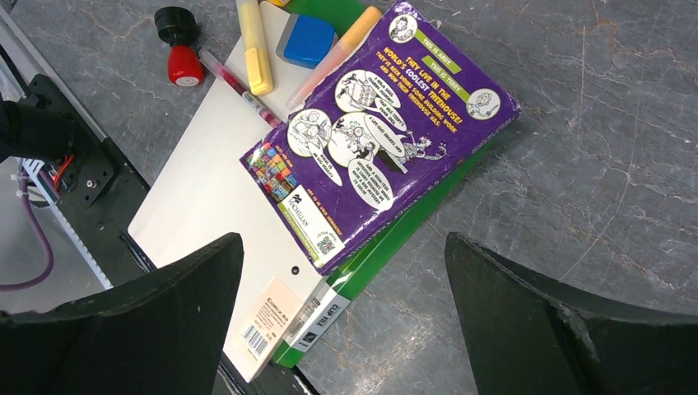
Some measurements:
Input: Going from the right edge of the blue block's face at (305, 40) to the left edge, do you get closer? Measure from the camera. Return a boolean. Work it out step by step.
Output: Normal (right, down, forward): (-0.28, -0.08, -0.96)
Result: False
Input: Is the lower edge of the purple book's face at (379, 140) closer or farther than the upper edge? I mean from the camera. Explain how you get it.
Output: Normal (right, down, forward): (-0.37, -0.13, -0.92)
Result: Closer
